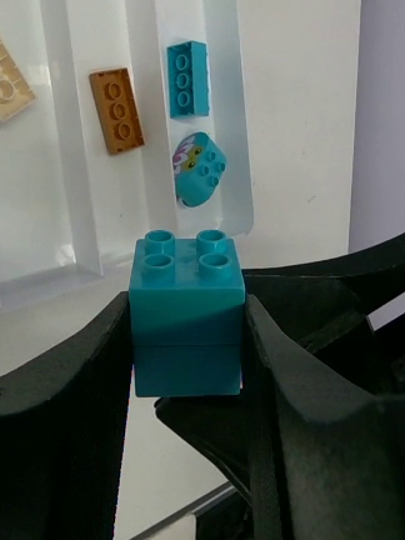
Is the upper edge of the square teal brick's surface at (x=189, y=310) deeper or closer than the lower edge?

Closer

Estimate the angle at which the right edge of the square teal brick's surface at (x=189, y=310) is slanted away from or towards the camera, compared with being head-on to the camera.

4 degrees away

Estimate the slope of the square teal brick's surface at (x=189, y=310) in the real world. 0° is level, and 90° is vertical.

47 degrees

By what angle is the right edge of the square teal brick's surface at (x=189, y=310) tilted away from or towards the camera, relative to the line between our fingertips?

6 degrees away

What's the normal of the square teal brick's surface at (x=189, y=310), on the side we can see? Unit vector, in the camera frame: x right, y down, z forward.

[0.08, 0.48, -0.87]

